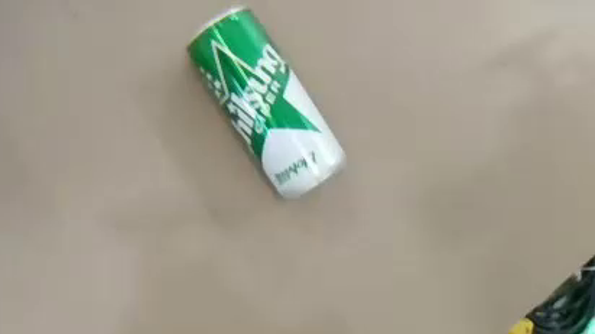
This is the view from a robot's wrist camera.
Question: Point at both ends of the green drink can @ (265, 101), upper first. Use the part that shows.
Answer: (212, 19) and (319, 184)

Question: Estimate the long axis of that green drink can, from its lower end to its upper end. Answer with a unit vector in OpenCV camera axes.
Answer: [-0.54, -0.84, -0.01]

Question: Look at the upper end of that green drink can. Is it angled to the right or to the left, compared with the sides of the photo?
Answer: Left.

